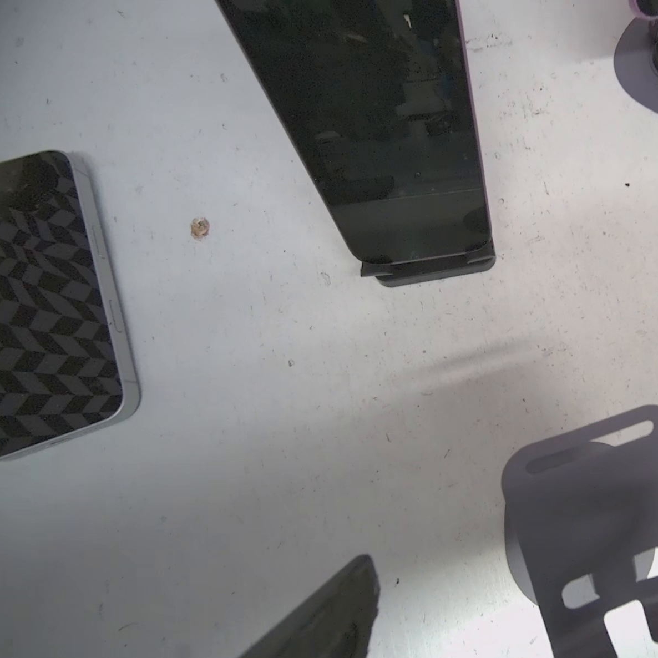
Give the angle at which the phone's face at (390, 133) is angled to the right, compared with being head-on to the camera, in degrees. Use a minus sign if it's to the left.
-2
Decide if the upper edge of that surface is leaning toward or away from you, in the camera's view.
Toward
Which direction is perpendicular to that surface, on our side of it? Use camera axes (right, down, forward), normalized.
x=-0.08, y=0.78, z=-0.62
